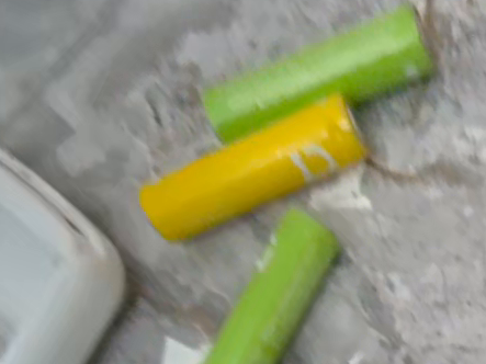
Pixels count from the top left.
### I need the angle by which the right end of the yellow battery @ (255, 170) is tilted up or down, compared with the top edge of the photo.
26 degrees up

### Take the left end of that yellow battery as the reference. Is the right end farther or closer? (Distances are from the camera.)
Closer

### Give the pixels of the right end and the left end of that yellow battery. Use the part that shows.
(355, 121) and (151, 222)

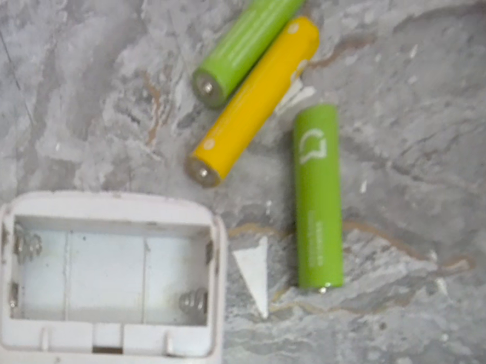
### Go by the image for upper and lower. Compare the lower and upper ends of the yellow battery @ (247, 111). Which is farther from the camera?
The upper end

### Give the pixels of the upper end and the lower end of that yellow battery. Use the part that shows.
(311, 21) and (196, 182)

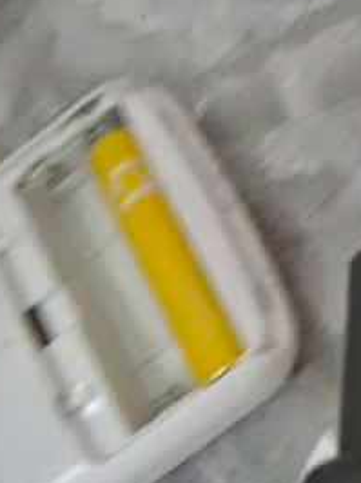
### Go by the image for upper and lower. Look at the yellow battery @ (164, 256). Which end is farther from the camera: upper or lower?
The upper end

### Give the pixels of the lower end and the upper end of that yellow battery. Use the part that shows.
(223, 375) and (103, 135)

